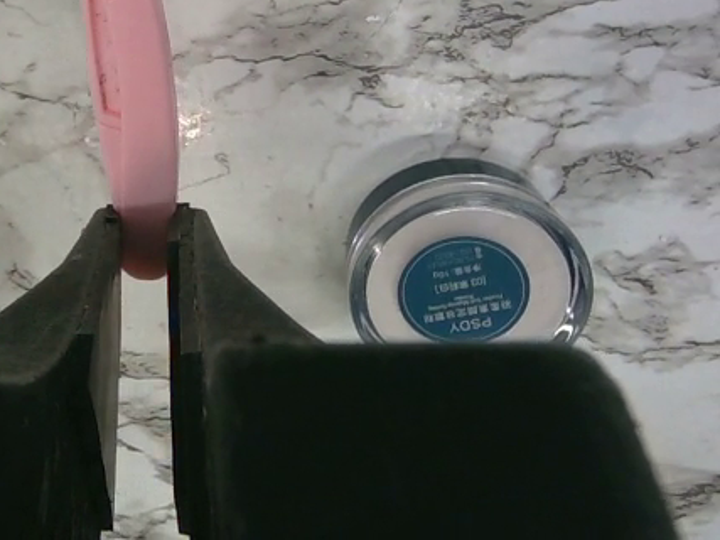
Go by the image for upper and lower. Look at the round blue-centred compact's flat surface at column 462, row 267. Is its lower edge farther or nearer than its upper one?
farther
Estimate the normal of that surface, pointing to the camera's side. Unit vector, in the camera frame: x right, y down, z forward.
(0.05, 0.48, -0.87)
